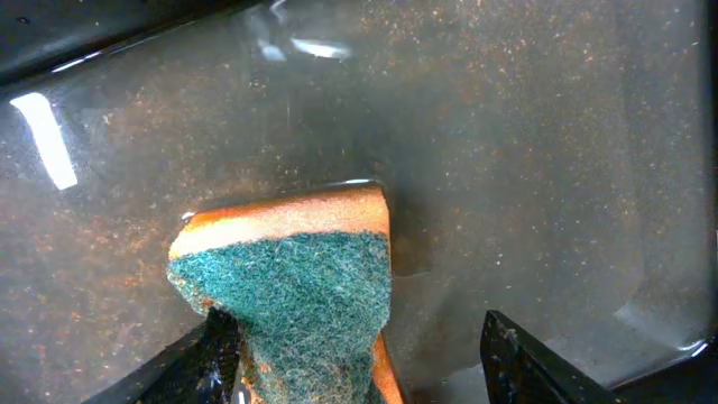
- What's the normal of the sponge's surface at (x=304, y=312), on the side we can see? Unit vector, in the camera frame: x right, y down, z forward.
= (0.06, 0.35, -0.93)
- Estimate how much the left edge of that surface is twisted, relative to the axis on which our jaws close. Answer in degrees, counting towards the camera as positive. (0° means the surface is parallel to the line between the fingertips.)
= 3
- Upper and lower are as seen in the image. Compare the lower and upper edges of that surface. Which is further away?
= lower
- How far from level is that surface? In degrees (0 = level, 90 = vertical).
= 7 degrees
